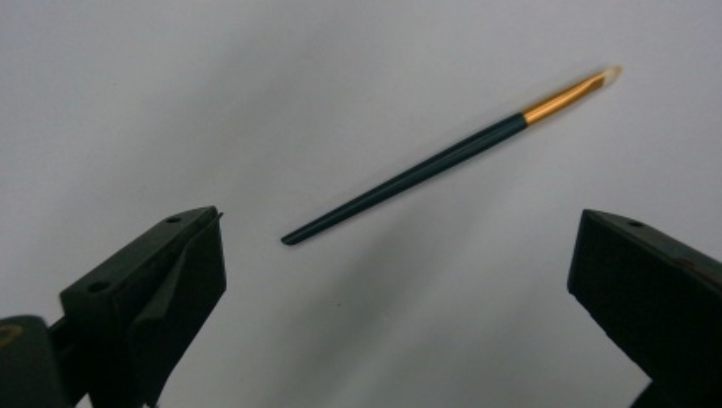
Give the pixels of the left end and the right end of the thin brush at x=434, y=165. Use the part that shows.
x=283, y=244 and x=620, y=69
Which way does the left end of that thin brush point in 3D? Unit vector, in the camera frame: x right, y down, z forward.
[-0.89, 0.46, 0.04]
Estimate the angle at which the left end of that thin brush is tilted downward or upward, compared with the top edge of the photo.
27° down
